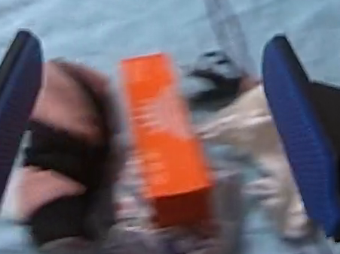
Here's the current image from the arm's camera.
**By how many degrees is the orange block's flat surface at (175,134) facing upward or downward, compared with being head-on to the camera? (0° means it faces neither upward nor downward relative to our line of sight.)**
Upward by 44 deg.

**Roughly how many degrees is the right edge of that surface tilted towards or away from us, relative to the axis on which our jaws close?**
Towards us by 1 deg.

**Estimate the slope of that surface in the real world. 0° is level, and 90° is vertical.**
21 deg.

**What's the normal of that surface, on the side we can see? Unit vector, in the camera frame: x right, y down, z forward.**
[0.02, -0.70, -0.71]

